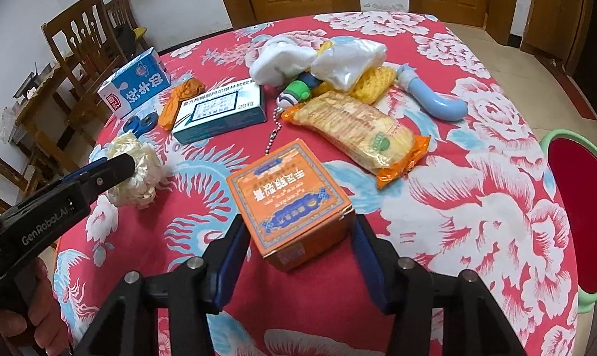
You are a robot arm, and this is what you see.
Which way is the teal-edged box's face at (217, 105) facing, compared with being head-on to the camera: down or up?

Up.

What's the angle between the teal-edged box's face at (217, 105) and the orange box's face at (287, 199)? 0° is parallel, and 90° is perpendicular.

1 degree.

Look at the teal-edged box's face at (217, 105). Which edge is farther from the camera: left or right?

The left edge.

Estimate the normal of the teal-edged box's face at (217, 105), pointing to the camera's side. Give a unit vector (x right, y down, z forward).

(-0.19, -0.50, -0.84)

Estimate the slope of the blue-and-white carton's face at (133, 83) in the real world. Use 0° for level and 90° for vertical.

90 degrees.

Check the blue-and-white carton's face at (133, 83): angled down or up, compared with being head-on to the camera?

Down.

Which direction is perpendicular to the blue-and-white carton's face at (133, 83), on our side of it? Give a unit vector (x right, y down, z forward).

(0.43, 0.72, -0.54)

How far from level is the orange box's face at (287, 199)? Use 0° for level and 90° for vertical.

1 degree.

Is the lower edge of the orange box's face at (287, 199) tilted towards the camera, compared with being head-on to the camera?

Yes.

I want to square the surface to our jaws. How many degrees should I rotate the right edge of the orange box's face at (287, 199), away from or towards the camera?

Turn it 10 degrees away from the camera.

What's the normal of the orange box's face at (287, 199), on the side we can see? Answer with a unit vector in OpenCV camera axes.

(-0.17, -0.51, -0.85)

